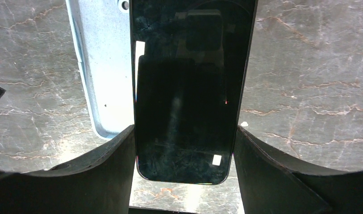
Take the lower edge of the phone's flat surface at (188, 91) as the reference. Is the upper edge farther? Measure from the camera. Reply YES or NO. NO
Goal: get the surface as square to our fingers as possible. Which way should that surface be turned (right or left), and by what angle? turn it 2 degrees right
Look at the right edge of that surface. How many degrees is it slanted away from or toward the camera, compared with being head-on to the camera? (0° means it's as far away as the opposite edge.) 1 degree toward the camera
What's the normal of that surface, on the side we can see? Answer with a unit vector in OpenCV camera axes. [-0.06, 0.32, -0.95]
